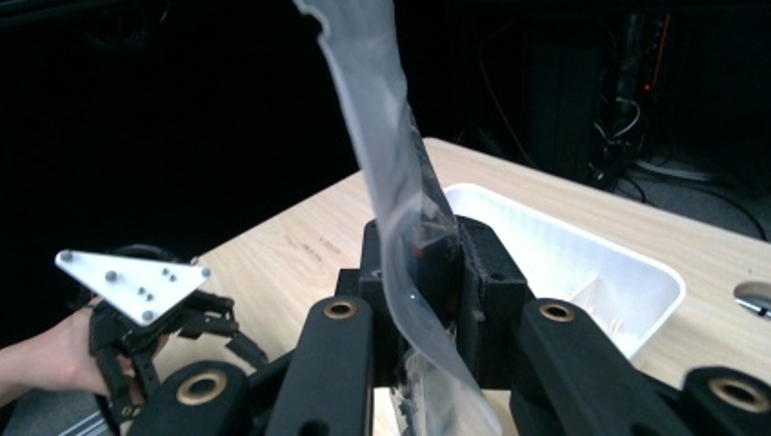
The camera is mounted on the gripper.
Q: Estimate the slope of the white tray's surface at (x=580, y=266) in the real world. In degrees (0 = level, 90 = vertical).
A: 85 degrees.
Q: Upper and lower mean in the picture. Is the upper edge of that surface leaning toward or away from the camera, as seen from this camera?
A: Toward.
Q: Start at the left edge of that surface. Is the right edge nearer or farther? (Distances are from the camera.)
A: Nearer.
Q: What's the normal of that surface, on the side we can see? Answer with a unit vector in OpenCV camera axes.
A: [-0.81, 0.39, -0.44]
